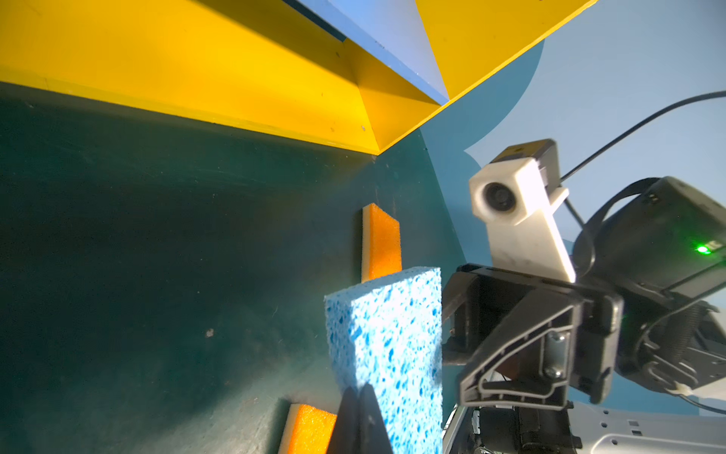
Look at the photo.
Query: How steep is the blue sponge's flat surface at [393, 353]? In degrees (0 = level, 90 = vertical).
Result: 21°
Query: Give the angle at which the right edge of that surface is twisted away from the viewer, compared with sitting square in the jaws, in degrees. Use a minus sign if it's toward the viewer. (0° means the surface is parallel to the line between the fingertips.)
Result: 39
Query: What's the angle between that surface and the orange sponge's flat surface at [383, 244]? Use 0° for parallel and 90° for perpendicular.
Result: 20°
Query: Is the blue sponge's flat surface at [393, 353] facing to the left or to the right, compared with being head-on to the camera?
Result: Right
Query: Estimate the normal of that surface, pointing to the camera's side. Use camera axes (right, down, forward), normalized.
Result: x=0.66, y=-0.01, z=-0.76
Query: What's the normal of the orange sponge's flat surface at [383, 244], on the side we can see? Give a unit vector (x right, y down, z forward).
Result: x=0.73, y=-0.31, z=-0.61
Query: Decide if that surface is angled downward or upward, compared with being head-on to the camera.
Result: Up
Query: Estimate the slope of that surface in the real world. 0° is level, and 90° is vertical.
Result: 1°
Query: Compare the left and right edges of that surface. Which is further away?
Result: Right
